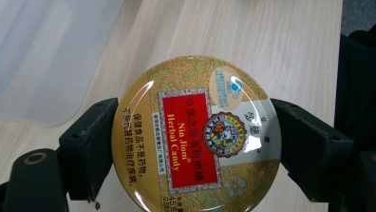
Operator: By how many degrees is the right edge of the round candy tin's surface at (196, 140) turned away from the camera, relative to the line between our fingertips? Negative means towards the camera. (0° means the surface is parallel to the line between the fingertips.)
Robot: 1
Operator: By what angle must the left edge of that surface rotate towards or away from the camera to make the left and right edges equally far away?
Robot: Turn it 7 degrees away from the camera.
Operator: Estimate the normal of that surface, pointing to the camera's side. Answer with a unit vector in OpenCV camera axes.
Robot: x=0.08, y=-0.09, z=-0.99
